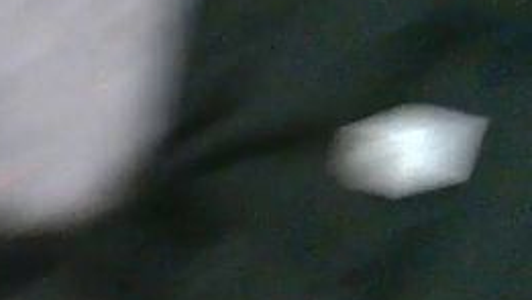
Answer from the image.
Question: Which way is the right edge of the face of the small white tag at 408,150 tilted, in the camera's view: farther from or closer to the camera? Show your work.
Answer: Normal (right, down, forward): (0.49, -0.15, -0.86)
Result: farther

